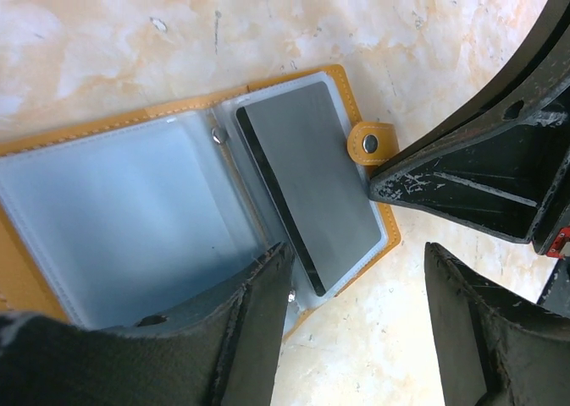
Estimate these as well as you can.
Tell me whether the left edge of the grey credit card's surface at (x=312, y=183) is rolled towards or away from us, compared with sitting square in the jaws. towards
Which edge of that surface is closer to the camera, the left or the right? left
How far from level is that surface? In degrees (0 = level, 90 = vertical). 5 degrees
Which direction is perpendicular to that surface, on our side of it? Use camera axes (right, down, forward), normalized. [0.58, -0.10, -0.81]
